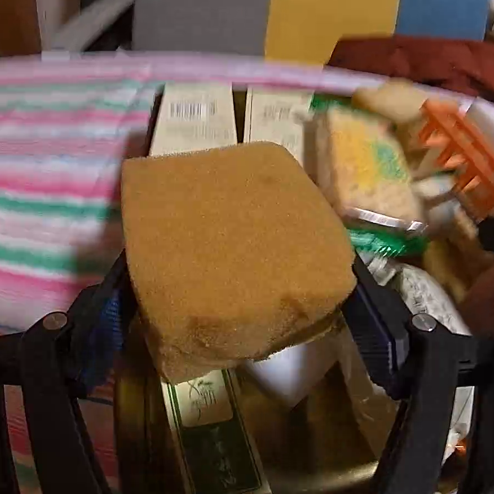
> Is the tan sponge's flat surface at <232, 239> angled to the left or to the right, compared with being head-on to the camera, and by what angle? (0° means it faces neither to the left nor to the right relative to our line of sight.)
7 degrees right
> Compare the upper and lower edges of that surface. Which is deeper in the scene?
upper
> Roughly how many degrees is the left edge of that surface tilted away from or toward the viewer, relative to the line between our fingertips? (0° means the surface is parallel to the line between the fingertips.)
5 degrees toward
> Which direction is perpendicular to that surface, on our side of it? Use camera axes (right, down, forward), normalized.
x=0.12, y=-0.59, z=-0.80
